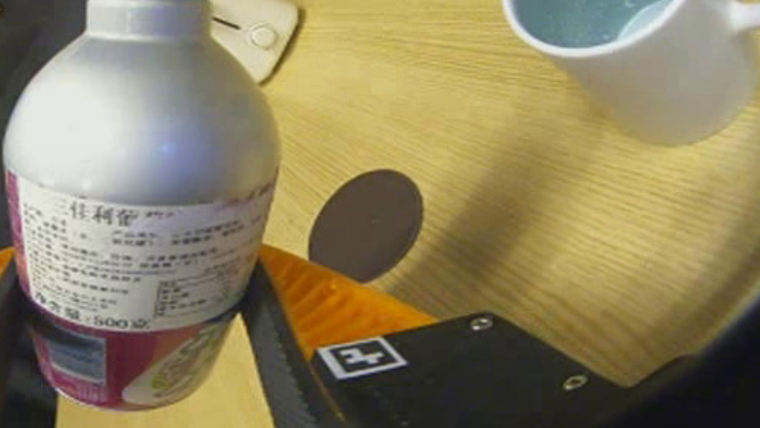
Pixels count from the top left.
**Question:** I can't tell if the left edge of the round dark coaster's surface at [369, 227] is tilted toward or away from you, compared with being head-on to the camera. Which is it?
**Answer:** away from me

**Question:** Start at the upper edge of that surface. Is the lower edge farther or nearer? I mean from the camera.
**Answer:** nearer

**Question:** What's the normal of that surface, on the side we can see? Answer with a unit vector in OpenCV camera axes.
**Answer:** [-0.62, -0.19, -0.76]

